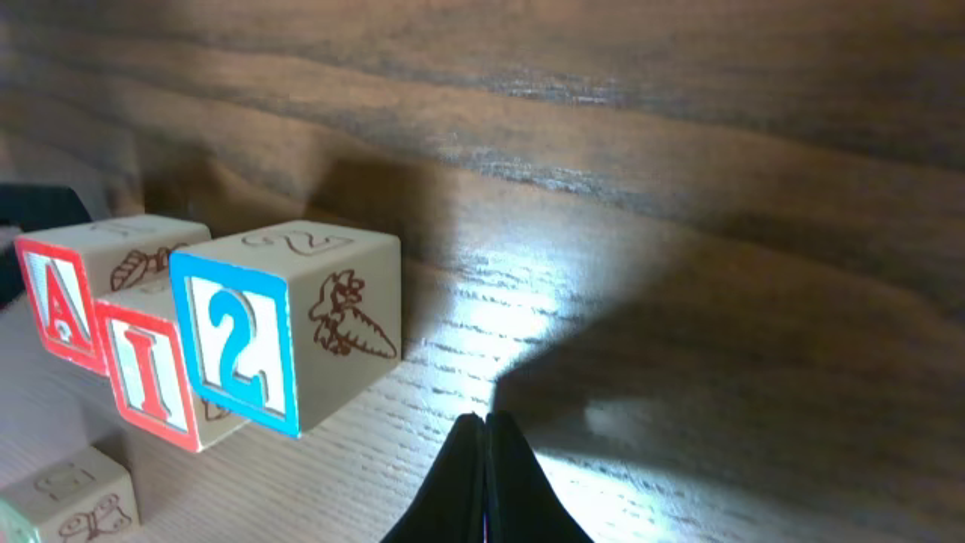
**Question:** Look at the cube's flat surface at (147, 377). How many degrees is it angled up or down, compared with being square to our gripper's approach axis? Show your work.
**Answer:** Normal (right, down, forward): (-0.44, 0.26, -0.86)
Fingers: (0.00, -0.42, 0.91)
Result: 8 deg up

